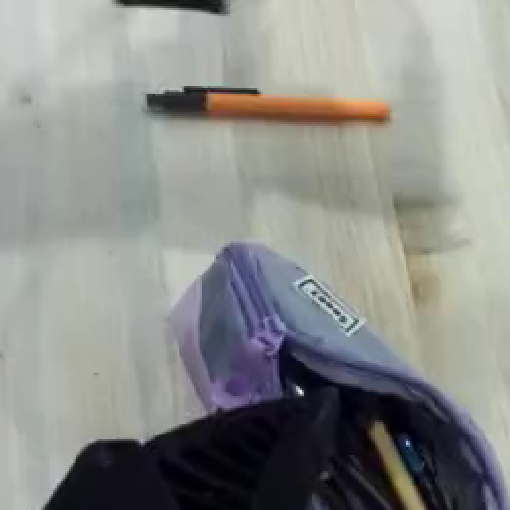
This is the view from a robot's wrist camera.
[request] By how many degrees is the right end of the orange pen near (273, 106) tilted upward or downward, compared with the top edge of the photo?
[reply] 3° downward
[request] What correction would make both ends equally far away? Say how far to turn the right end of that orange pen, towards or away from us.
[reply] turn it 5° towards us
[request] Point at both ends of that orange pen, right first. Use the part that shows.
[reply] (389, 112) and (147, 98)
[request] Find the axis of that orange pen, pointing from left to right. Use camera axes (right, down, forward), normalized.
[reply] (1.00, -0.03, 0.05)
